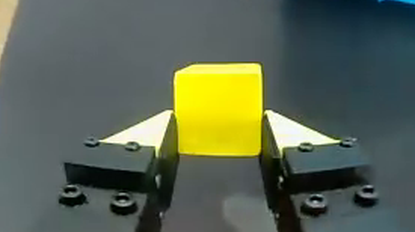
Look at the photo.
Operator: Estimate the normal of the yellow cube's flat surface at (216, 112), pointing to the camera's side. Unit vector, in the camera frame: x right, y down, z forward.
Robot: (-0.09, 0.35, -0.93)
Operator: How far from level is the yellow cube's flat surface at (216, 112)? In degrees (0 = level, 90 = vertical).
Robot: 13 degrees
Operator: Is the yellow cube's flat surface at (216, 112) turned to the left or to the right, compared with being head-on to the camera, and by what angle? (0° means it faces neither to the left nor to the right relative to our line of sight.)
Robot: 4 degrees left
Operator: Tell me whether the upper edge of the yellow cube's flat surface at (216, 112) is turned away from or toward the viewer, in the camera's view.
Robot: Toward
